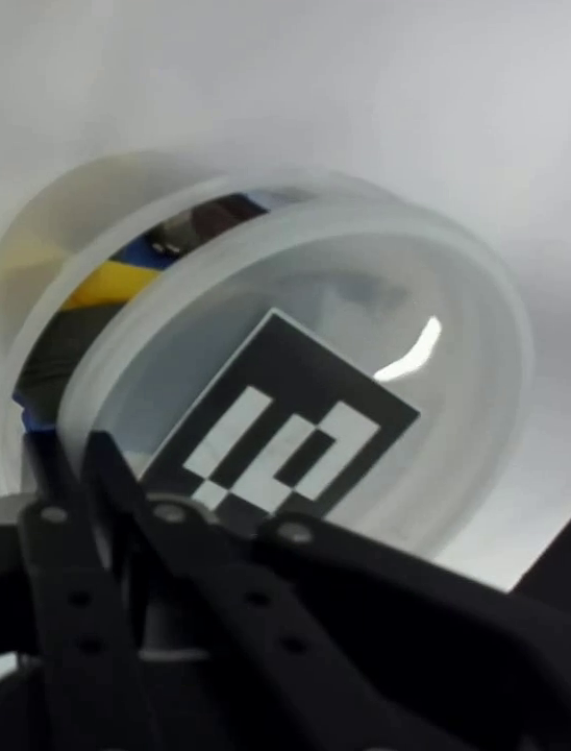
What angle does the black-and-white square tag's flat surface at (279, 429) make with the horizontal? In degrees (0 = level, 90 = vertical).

3 degrees.

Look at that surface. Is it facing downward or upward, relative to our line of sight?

Down.

